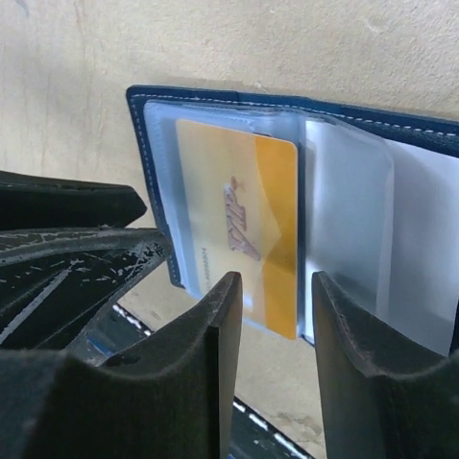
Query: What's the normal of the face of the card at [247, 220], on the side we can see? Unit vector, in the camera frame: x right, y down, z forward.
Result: [-0.65, 0.41, -0.63]
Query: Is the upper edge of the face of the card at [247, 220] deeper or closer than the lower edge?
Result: Closer.
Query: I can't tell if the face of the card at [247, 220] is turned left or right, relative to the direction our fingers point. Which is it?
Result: Left.
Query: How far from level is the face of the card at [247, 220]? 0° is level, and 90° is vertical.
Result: 1°.
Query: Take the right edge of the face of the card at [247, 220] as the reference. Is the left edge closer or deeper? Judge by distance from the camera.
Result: Deeper.
